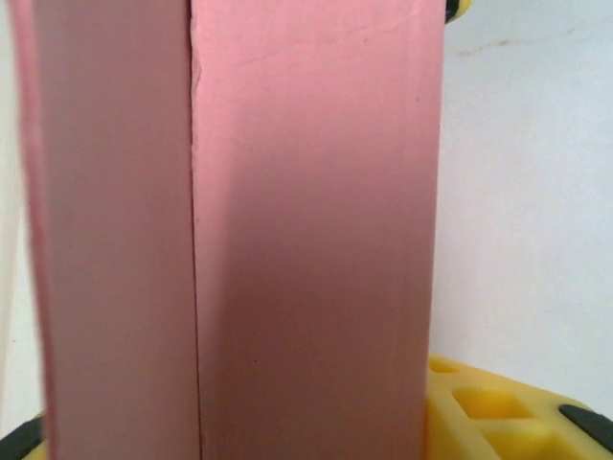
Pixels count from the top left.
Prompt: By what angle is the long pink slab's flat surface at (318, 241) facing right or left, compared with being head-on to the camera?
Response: 2° right.

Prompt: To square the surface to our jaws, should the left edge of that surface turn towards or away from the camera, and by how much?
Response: Turn it 1° away from the camera.

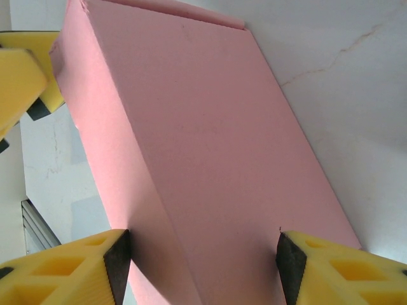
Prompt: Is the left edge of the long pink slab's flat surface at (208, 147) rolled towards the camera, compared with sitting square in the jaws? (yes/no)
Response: Yes.

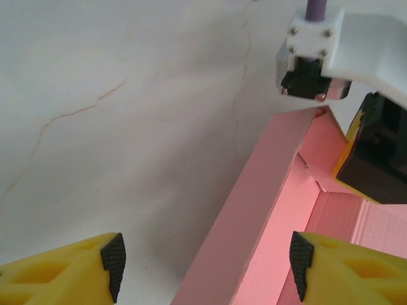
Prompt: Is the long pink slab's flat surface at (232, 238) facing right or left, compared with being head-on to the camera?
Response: Left.

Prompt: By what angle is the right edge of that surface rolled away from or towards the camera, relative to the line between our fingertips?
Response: 35° towards.

